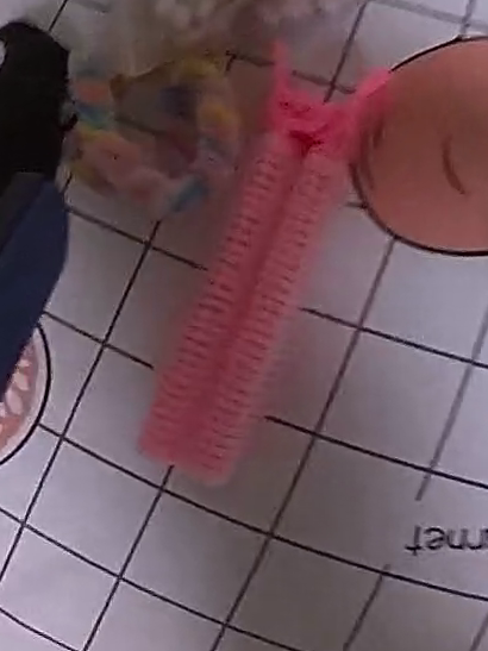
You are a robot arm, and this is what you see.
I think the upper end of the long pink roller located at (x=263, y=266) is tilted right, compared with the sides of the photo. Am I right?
yes
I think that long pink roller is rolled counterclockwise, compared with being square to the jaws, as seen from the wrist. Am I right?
no
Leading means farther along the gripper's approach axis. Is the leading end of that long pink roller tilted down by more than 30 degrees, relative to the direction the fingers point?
no
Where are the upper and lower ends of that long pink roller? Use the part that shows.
(x=343, y=55) and (x=180, y=472)
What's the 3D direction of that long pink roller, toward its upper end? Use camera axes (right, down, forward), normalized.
(0.36, -0.93, -0.02)
